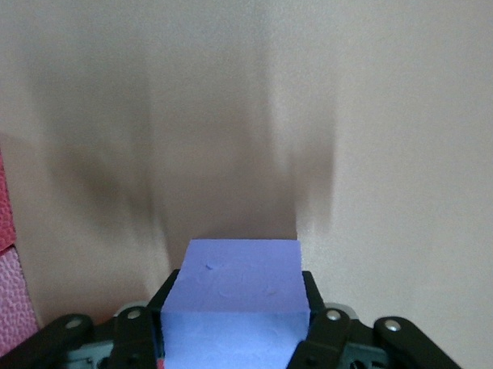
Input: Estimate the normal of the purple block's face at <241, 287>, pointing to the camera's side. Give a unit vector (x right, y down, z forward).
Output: [0.02, -0.95, -0.33]
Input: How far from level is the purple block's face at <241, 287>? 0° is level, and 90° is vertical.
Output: 87 degrees
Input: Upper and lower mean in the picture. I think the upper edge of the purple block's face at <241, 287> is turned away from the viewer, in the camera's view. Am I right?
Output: yes
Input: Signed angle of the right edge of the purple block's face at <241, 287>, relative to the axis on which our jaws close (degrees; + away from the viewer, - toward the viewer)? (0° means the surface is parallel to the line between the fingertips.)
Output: 3
